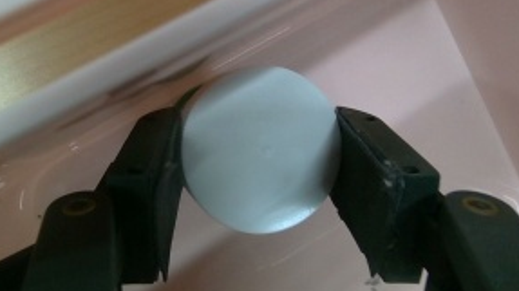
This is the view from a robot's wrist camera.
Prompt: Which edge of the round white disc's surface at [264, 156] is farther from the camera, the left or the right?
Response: the right edge

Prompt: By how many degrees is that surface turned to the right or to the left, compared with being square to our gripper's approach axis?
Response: 6° to the right

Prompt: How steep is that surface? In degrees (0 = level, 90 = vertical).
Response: 6°

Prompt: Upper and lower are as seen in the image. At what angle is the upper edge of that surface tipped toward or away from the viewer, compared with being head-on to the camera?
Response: 3° toward the viewer

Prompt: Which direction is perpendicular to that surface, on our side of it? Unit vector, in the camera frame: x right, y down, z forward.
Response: x=0.20, y=0.03, z=-0.98

